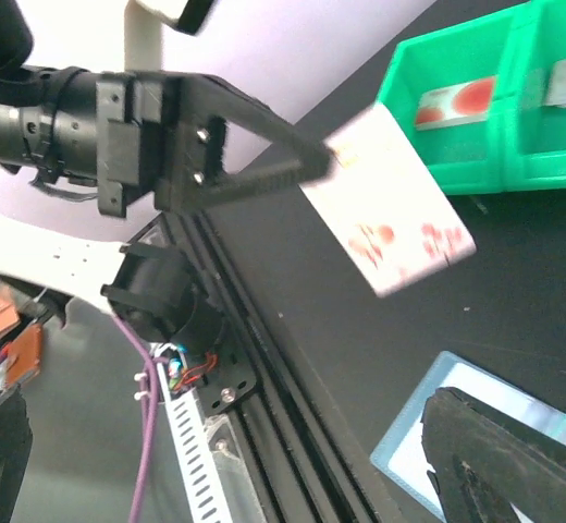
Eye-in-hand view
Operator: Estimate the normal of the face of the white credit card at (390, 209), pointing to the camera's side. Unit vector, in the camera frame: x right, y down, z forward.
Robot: x=-0.08, y=0.33, z=-0.94
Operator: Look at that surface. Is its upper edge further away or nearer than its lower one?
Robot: nearer
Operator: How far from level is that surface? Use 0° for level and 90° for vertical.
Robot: 59 degrees
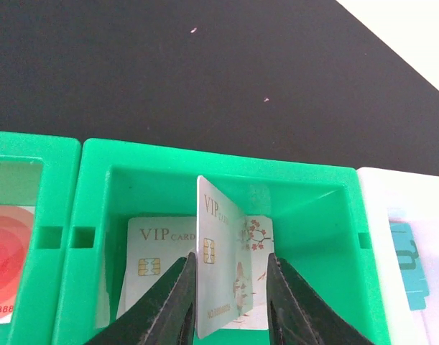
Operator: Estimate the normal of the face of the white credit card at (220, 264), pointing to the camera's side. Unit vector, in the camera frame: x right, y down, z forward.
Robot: x=0.95, y=-0.14, z=-0.26
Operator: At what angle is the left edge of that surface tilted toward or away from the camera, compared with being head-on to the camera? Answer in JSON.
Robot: {"direction": "toward", "degrees": 73}
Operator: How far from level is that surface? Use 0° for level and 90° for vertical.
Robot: 57 degrees
